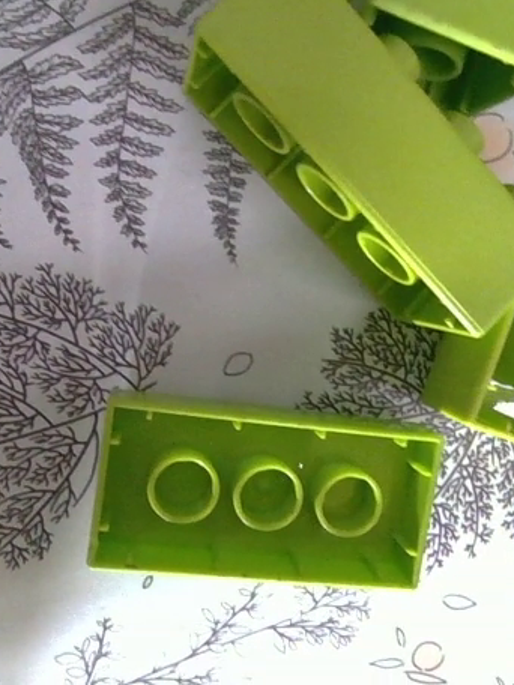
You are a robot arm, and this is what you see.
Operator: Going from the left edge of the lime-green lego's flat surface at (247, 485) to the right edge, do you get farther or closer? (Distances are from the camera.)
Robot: Farther
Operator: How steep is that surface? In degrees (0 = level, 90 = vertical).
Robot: 2°
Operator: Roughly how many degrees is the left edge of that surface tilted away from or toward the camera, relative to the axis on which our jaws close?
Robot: Toward by 8°
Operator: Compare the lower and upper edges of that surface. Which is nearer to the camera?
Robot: Upper
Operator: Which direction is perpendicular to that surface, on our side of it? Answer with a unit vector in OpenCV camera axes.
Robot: x=0.19, y=0.09, z=-0.98
